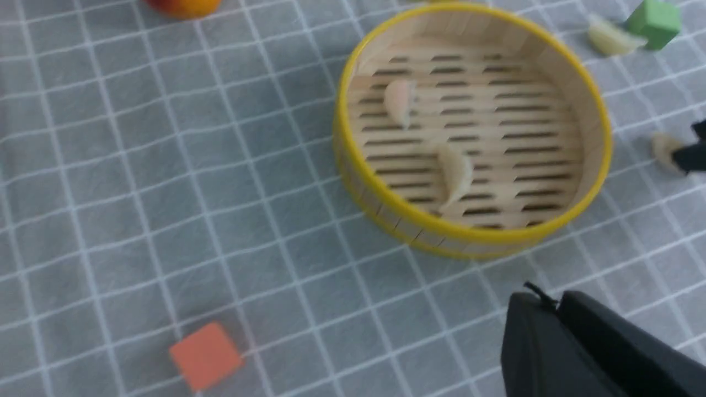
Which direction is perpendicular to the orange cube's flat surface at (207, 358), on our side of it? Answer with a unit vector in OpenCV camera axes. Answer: (0.08, -0.32, -0.94)
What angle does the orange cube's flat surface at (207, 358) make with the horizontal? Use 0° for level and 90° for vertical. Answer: 3°.
